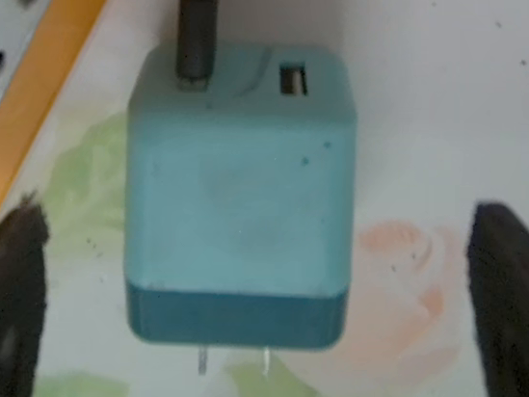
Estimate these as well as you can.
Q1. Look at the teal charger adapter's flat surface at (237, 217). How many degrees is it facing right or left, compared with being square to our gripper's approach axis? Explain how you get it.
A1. Normal (right, down, forward): x=-0.05, y=0.52, z=-0.85
Fingers: x=0.00, y=-0.79, z=0.61
Result: 3° left

